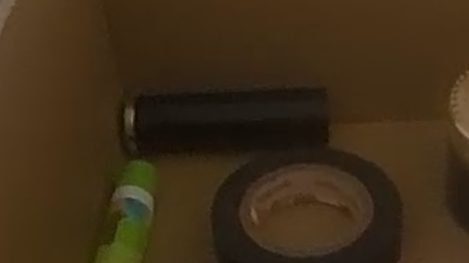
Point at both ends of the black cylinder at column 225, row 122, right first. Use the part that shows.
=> column 330, row 119 and column 120, row 124
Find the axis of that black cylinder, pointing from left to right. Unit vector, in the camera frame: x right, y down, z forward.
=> x=1.00, y=-0.02, z=-0.08
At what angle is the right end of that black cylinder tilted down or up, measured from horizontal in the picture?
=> 1 deg up
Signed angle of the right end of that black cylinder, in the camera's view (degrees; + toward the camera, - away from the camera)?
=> 5
